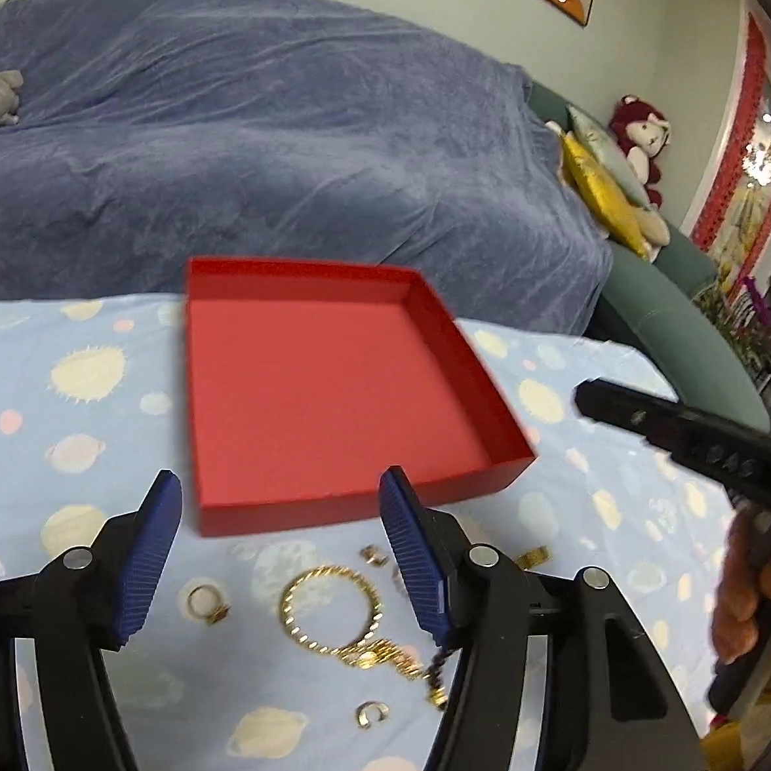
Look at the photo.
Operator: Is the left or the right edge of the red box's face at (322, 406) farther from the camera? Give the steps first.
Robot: Normal (right, down, forward): (0.34, -0.66, -0.67)
Result: The right edge.
